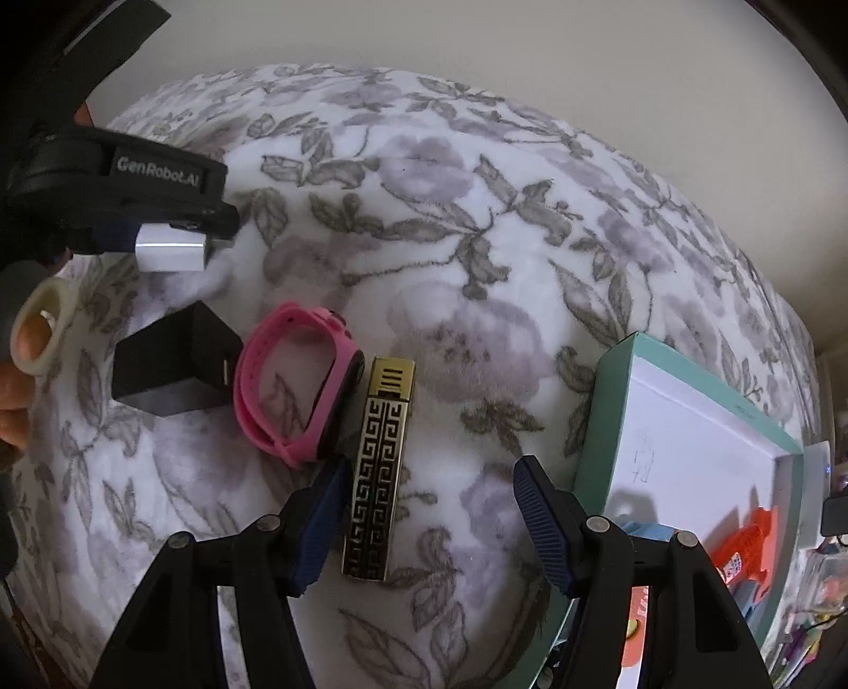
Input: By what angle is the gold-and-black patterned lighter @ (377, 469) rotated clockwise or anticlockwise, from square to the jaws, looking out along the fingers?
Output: Clockwise by 9°
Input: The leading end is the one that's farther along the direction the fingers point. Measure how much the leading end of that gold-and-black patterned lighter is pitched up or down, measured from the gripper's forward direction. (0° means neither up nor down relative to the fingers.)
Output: Up by 60°
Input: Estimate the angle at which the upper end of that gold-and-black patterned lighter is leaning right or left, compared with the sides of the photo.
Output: Right by 8°
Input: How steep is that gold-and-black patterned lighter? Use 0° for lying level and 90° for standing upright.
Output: 4°
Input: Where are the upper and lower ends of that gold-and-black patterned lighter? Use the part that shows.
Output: (395, 357) and (362, 580)
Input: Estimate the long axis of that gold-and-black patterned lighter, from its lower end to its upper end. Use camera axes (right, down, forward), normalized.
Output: x=0.14, y=-0.93, z=0.35
